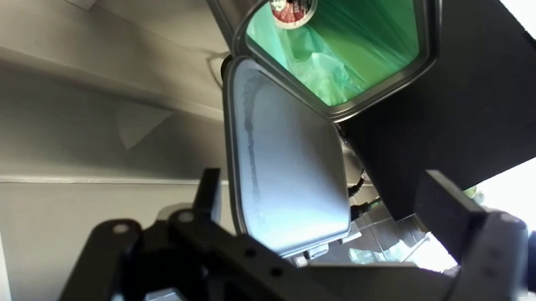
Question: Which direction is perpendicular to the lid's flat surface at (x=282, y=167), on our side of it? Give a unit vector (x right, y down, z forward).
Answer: [0.90, -0.17, -0.40]

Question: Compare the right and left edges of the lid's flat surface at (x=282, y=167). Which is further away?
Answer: right

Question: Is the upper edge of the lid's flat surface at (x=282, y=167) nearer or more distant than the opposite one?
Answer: more distant

